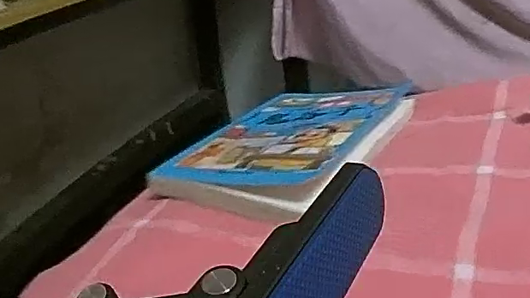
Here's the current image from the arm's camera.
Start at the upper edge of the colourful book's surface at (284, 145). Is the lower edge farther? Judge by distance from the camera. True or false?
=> false
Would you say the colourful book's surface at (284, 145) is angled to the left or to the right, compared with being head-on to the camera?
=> left
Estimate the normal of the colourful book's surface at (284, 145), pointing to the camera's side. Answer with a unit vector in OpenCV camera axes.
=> x=-0.23, y=-0.93, z=-0.29
